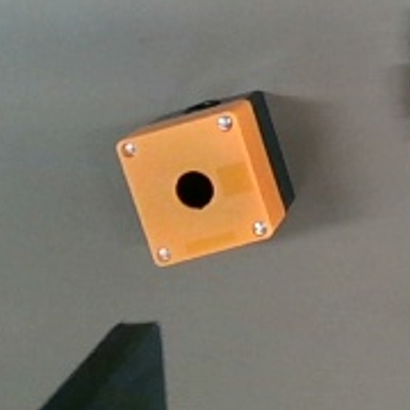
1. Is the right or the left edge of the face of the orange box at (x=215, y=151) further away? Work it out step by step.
Normal (right, down, forward): (-0.28, 0.32, -0.91)
Result: the left edge
